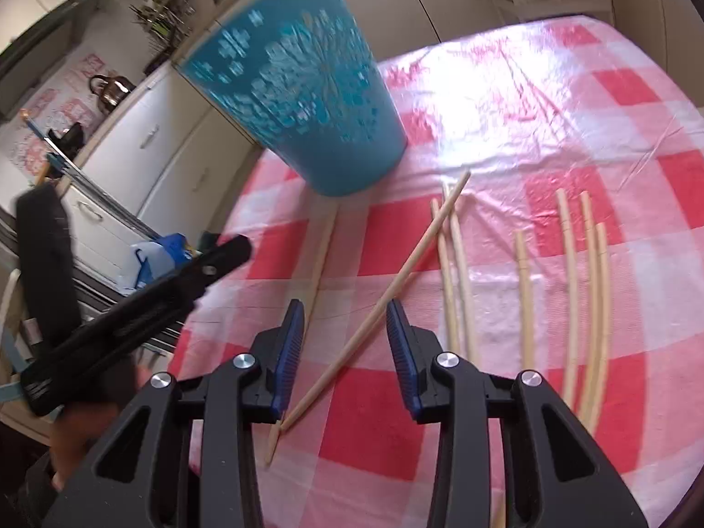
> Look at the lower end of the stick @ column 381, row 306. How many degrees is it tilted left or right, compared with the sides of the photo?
36° left
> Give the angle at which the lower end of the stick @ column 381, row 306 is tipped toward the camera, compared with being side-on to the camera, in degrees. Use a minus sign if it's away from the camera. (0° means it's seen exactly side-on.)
2
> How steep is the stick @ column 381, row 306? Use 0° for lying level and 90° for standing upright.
0°
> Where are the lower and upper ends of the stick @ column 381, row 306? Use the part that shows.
column 282, row 430 and column 468, row 170
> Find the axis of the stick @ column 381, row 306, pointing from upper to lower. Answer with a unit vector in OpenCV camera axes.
x=-0.59, y=0.81, z=-0.09
